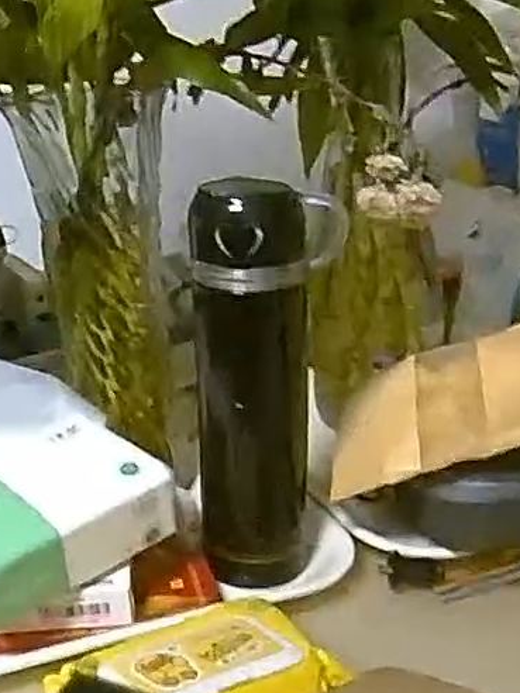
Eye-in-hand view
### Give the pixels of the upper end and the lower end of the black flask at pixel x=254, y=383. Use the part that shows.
x=244, y=176 and x=257, y=592

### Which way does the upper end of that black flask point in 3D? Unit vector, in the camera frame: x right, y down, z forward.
[-0.01, -0.94, -0.33]

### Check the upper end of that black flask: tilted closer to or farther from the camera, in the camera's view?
closer

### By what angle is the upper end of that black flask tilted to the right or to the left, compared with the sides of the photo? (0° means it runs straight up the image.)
left by 2 degrees

